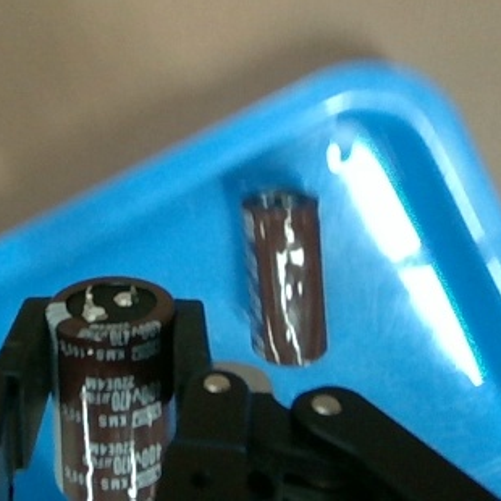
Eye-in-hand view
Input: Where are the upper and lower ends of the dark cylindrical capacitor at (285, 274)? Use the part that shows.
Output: (283, 190) and (287, 364)
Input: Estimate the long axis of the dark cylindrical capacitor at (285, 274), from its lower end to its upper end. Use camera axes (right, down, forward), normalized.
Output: x=-0.02, y=-0.91, z=-0.41
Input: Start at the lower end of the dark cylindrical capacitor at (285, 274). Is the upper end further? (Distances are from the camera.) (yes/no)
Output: No.
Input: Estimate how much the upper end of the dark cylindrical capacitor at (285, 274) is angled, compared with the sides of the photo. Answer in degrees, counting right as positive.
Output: -1
